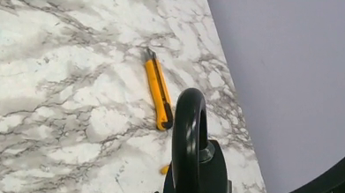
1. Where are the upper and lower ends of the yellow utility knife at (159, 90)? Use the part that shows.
(148, 48) and (168, 129)
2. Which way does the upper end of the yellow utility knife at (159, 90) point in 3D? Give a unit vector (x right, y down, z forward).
(-0.22, -0.90, 0.39)
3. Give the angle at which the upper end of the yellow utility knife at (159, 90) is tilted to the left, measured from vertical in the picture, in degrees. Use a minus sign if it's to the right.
14
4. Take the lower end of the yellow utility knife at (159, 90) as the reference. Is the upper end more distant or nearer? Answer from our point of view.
more distant
